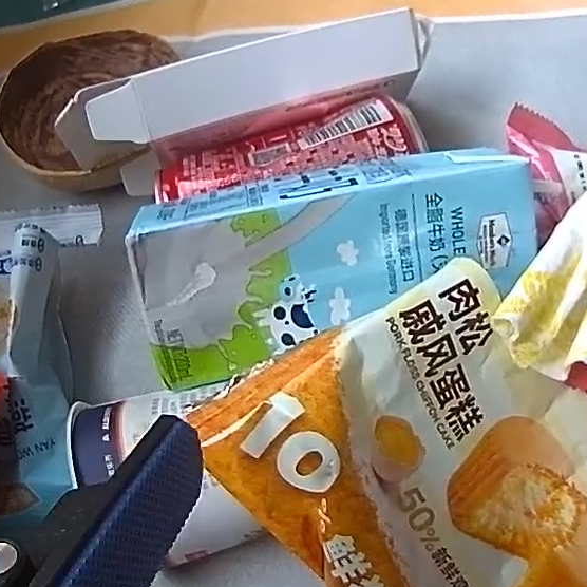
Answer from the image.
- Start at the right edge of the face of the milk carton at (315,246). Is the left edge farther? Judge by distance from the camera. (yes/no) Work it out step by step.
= Normal (right, down, forward): (0.12, 0.38, -0.92)
Result: No
